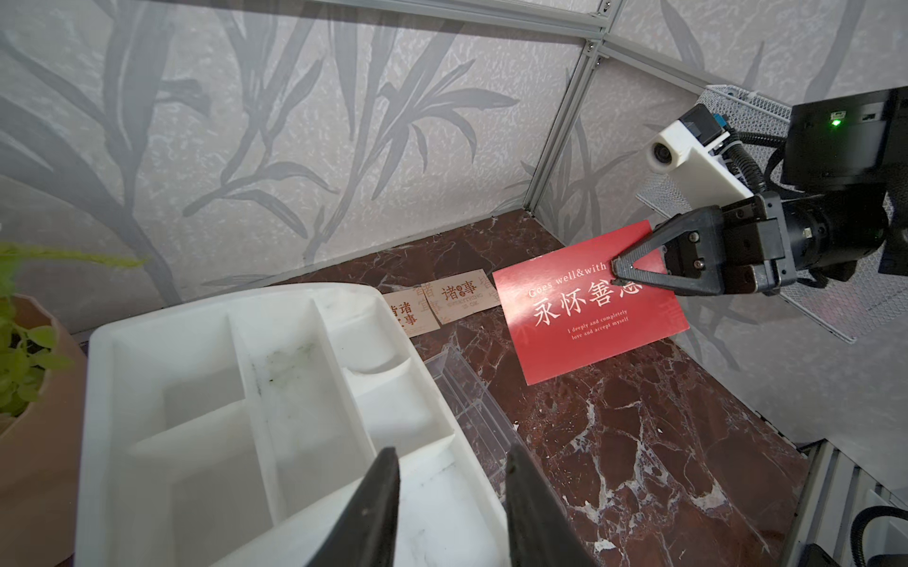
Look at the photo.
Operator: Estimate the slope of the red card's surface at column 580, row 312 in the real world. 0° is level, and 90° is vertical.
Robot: 41 deg
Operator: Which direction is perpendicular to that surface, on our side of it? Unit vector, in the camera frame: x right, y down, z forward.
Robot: [-0.03, -0.09, -1.00]
